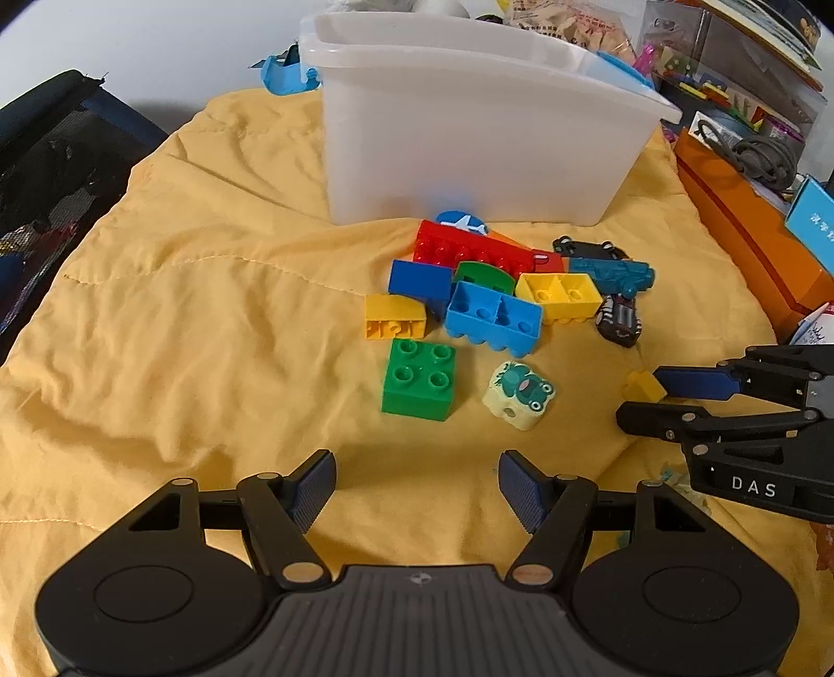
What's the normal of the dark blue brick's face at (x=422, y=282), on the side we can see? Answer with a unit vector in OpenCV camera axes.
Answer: [0.07, -0.23, -0.97]
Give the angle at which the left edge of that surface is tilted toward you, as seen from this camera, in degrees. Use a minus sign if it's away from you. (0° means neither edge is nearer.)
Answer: 5
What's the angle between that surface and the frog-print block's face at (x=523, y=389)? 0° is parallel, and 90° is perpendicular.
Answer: 26 degrees.
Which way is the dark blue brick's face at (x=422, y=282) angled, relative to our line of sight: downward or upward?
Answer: Upward.
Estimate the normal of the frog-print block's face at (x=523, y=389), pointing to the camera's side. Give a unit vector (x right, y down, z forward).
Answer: [0.11, -0.63, -0.77]
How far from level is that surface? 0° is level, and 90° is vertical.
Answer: 4 degrees.
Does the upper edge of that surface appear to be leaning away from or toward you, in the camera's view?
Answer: Away from me.
